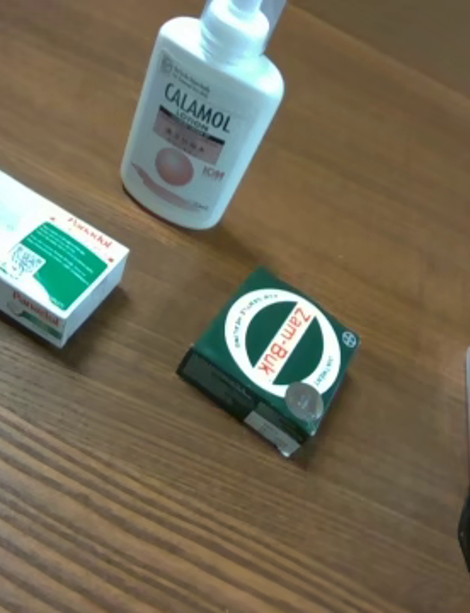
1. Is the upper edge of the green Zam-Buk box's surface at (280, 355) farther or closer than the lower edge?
farther
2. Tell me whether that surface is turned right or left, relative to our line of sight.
right
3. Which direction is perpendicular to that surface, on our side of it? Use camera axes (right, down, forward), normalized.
[0.32, -0.53, -0.79]
